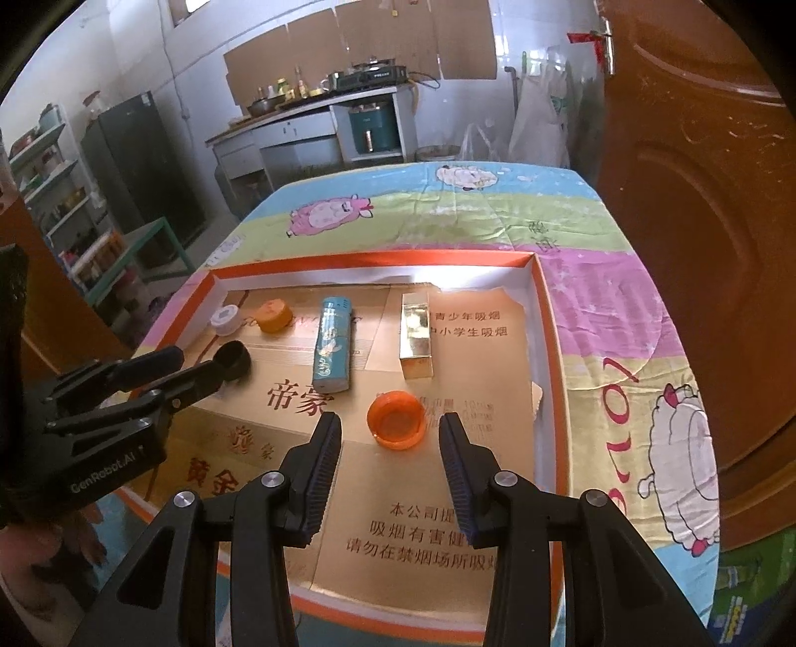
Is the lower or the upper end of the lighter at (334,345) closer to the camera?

Lower

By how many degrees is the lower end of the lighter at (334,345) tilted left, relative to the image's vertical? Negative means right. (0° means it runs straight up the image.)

4

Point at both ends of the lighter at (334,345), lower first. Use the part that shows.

(331,394) and (338,296)

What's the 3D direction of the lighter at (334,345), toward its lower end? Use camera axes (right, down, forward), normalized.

[0.10, 0.66, -0.75]

